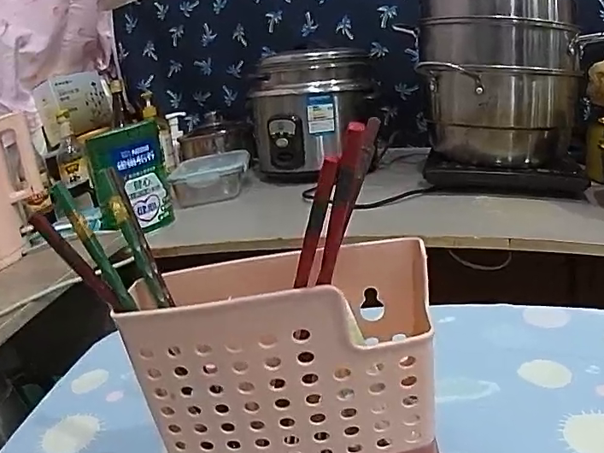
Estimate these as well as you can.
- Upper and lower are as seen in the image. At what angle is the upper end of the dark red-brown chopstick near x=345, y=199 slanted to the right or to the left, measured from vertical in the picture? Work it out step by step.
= Ends: upper x=369, y=115; lower x=322, y=285
Result: to the right by 15°
